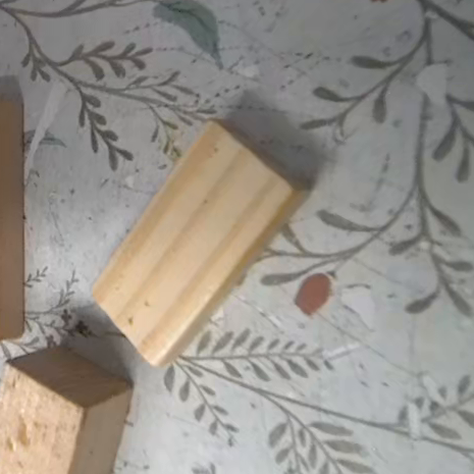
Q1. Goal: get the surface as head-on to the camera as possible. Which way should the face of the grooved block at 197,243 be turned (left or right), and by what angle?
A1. Turn it 23 degrees right.

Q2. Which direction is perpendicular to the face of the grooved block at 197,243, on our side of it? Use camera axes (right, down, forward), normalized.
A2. (-0.35, 0.05, -0.94)

